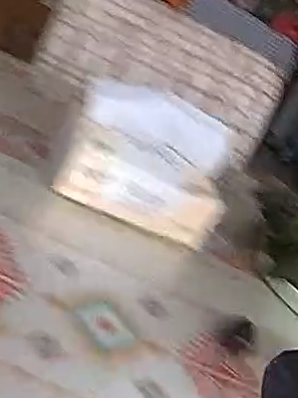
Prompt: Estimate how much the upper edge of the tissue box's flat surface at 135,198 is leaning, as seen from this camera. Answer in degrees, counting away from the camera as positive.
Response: -28

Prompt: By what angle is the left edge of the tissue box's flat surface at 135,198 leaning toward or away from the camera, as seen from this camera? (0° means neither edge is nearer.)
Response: 12° toward

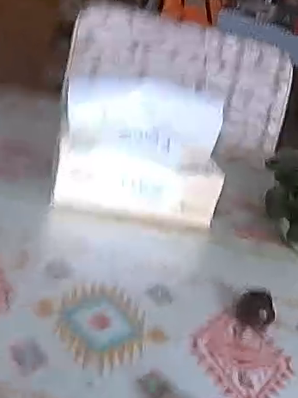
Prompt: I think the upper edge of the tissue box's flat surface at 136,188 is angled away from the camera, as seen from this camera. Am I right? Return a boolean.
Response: false

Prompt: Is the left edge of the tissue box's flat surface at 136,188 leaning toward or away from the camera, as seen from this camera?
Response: toward

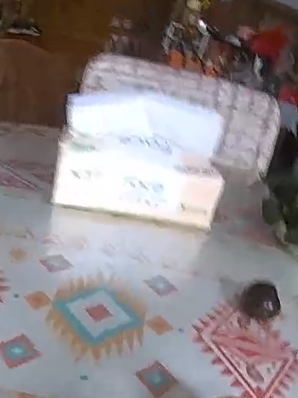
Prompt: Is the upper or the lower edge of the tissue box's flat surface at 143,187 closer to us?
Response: upper

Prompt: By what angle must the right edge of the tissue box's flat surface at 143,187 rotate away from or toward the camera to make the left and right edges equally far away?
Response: turn it 9° toward the camera

